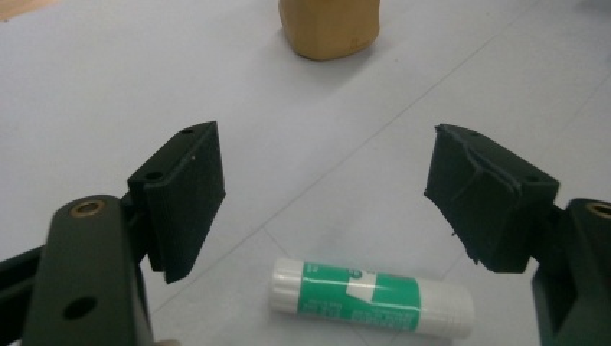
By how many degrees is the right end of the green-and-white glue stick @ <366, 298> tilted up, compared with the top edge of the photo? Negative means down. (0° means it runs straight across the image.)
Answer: -9
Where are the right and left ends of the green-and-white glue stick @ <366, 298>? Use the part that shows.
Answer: <473, 315> and <272, 282>
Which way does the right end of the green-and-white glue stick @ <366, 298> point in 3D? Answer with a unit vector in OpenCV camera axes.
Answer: (0.99, 0.16, -0.02)
